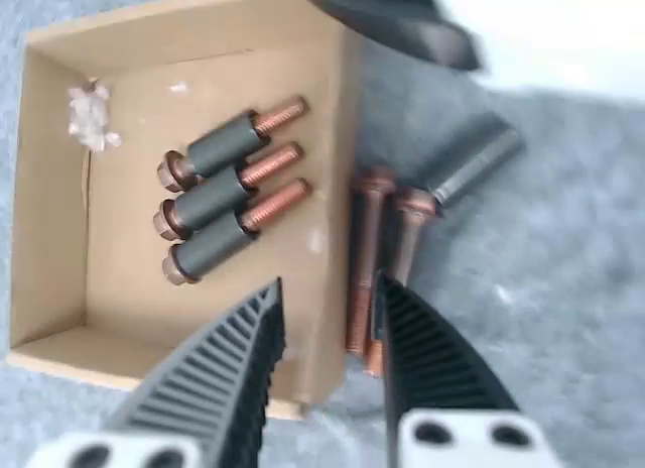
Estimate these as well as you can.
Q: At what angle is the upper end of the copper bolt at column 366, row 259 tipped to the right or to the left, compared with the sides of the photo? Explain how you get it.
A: Ends: upper column 378, row 167; lower column 354, row 354
Result: 7 degrees right.
